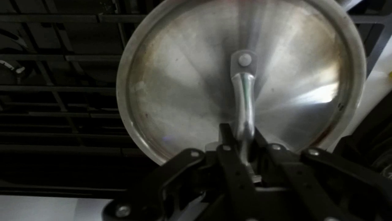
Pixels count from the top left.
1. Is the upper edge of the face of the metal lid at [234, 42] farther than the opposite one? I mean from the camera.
no
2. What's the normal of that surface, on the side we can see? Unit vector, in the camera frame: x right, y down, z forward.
[-0.06, 0.50, -0.87]
